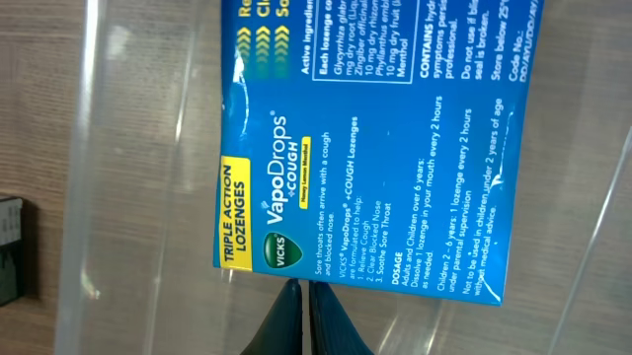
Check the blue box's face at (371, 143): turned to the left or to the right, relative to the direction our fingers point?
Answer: To the left
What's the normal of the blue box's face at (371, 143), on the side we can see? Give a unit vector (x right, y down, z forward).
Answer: [-0.15, 0.16, -0.98]
